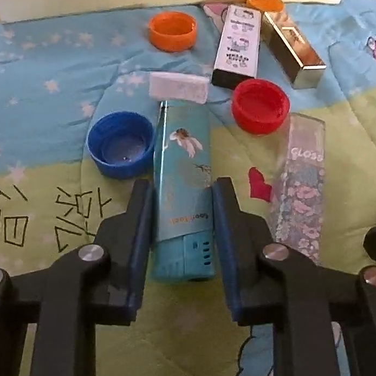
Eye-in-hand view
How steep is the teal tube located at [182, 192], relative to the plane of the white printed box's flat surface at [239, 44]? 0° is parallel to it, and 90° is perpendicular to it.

6 degrees

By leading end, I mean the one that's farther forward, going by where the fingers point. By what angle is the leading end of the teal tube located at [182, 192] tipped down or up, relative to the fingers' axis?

37 degrees up

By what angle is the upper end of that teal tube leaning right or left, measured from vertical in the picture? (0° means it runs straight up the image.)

0 degrees

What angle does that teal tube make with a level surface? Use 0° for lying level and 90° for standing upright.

5 degrees

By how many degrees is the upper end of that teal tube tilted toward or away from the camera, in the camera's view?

24 degrees away

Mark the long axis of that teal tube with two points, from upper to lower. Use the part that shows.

[182, 100] and [183, 283]

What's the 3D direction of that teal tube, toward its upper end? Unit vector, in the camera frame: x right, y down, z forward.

x=-0.01, y=-0.92, z=0.38

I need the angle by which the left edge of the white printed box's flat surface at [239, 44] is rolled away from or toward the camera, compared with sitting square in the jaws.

4 degrees toward

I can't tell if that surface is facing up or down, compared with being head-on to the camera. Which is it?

up

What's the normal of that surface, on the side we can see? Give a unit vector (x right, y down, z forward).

x=0.09, y=-0.47, z=-0.88

